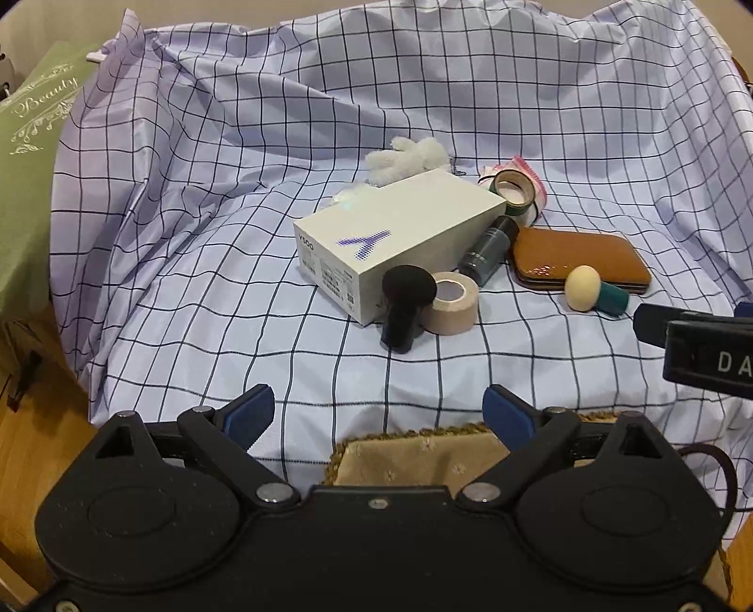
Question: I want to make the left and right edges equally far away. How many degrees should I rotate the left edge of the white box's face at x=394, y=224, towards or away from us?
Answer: turn it away from us by 3 deg

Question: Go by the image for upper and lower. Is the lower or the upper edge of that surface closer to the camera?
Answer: lower

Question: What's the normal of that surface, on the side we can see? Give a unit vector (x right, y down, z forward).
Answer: x=-0.01, y=-0.71, z=-0.70

